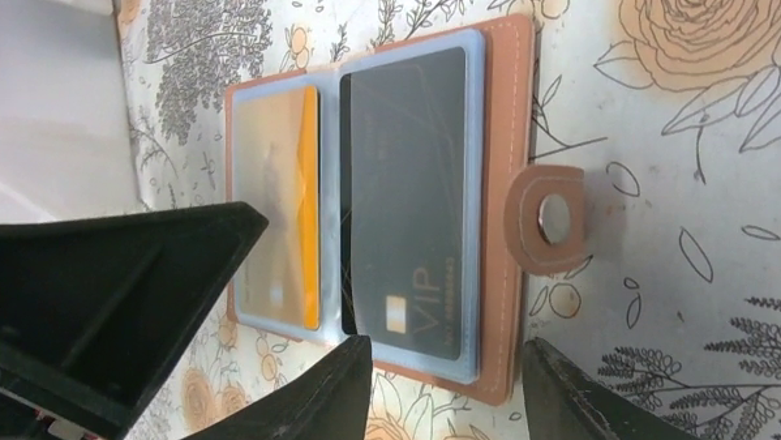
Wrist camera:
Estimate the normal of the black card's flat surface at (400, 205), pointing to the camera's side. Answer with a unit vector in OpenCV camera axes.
x=-0.73, y=0.02, z=-0.69

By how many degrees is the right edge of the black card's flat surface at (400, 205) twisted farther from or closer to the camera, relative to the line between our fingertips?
closer by 40 deg

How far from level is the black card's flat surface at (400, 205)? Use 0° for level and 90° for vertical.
2 deg

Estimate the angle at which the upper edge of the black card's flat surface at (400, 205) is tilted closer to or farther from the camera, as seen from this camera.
0 deg

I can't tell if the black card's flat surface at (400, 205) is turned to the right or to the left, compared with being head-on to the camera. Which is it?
left

